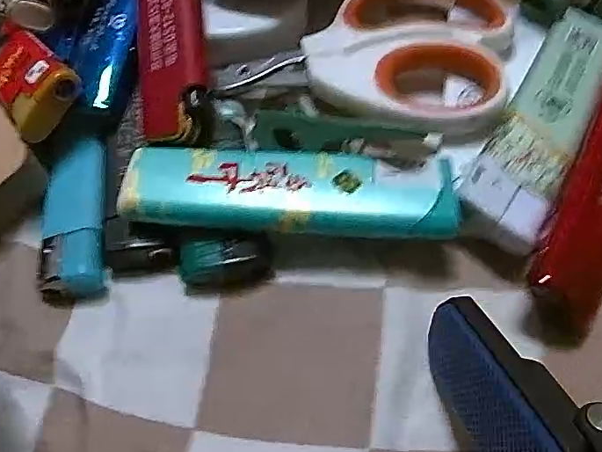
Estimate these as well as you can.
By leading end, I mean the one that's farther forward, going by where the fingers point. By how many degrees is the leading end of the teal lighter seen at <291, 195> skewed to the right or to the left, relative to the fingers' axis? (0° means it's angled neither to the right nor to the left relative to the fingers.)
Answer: 73 deg left.
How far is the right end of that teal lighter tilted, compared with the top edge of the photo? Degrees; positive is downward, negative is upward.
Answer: 5
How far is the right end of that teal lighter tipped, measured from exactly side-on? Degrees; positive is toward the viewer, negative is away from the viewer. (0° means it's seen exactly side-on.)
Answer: 7
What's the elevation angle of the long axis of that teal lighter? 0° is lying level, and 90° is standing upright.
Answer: 3 deg.
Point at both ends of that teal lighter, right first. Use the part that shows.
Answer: <462, 207> and <119, 179>
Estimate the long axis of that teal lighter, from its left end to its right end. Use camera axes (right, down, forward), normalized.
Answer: (0.99, 0.09, -0.10)
